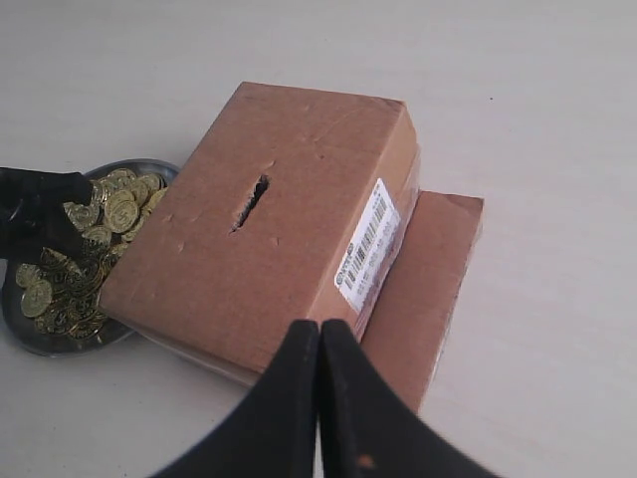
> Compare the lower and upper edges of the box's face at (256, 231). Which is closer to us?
The lower edge.
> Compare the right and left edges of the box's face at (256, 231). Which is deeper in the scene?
The left edge.
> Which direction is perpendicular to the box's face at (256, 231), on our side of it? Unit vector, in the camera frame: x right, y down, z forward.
x=-0.24, y=-0.51, z=-0.83
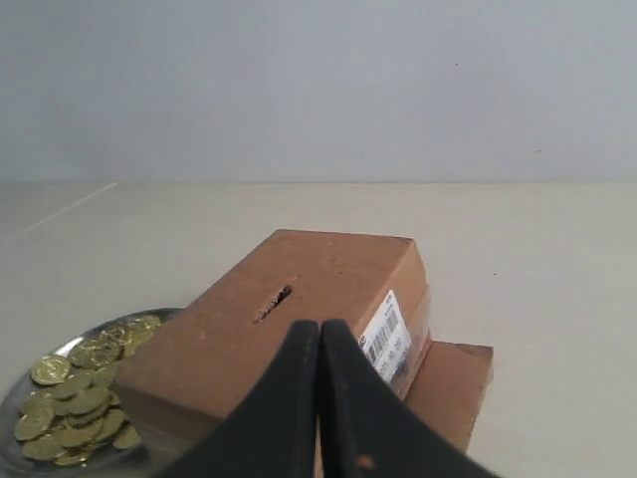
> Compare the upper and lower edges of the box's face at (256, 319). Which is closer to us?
The lower edge.
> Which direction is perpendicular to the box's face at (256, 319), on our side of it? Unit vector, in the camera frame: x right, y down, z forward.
x=-0.20, y=-0.86, z=-0.46
